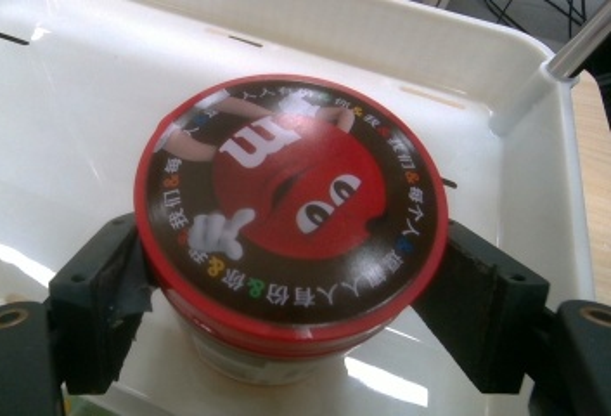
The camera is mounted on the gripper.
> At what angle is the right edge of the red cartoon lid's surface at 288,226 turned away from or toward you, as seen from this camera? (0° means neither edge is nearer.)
away by 7°
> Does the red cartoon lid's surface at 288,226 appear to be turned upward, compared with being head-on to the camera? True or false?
true
